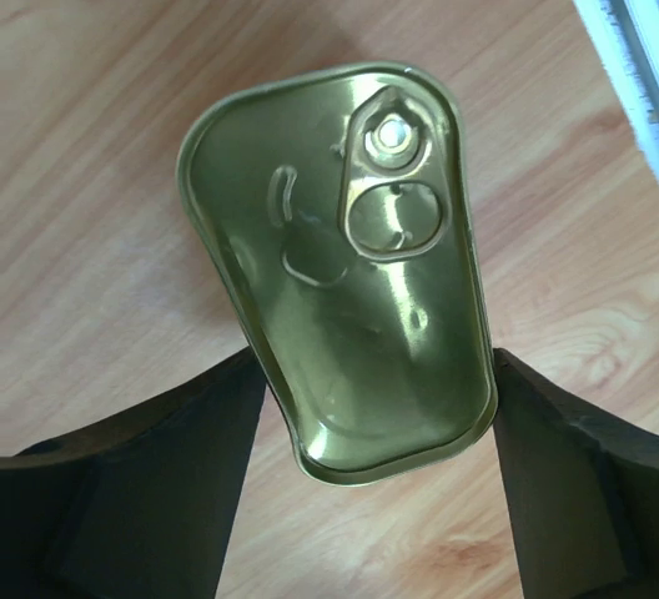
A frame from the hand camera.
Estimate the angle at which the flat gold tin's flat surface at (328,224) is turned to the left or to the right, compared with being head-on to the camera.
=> Right by 2 deg.
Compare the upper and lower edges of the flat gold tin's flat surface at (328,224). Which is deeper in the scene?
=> Lower.
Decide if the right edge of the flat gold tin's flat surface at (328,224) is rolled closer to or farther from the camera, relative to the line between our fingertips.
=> Farther.
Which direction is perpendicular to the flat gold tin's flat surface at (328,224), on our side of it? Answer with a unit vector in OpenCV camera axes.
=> (0.05, 0.38, -0.92)
